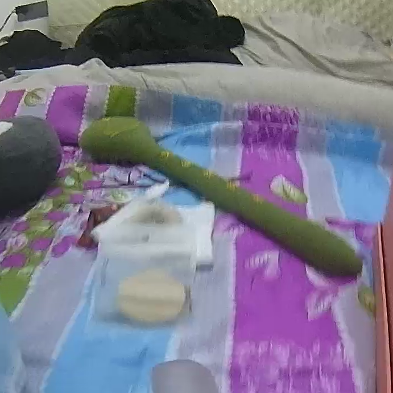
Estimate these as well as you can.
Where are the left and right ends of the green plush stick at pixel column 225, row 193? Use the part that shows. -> column 88, row 121 and column 356, row 276
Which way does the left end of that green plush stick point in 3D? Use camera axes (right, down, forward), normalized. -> x=-0.61, y=-0.38, z=0.69
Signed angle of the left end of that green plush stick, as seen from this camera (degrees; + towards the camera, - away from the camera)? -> -48
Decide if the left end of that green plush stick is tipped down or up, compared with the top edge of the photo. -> Up
